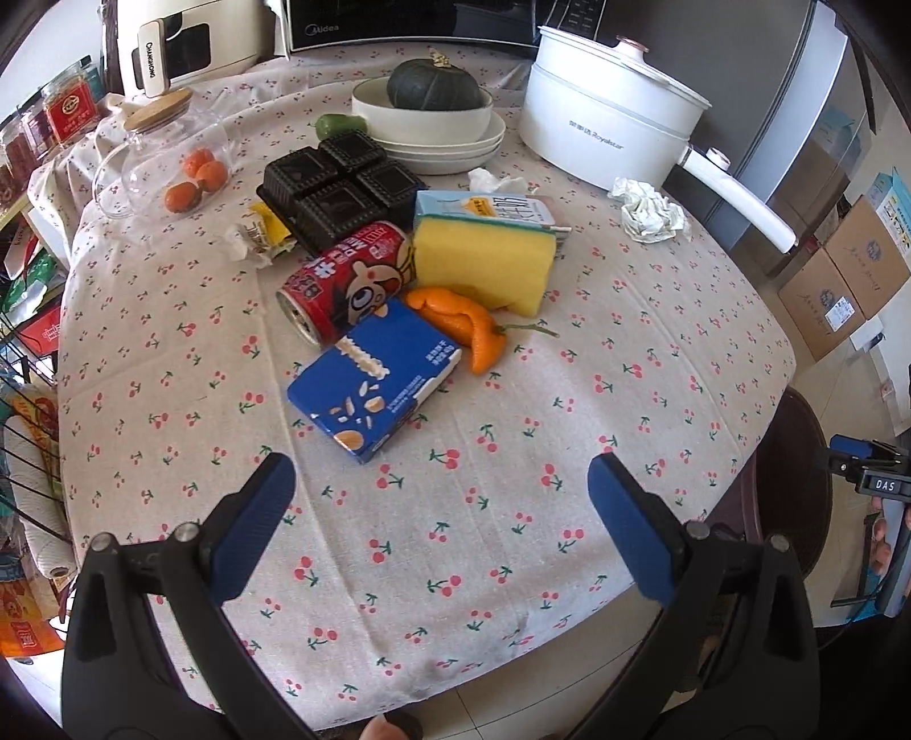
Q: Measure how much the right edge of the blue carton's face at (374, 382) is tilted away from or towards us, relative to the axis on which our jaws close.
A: Away by 6°.
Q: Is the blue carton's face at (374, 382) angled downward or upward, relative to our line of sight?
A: Up.
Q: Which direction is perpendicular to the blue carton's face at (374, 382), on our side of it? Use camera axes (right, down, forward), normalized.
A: [0.15, -0.46, -0.88]
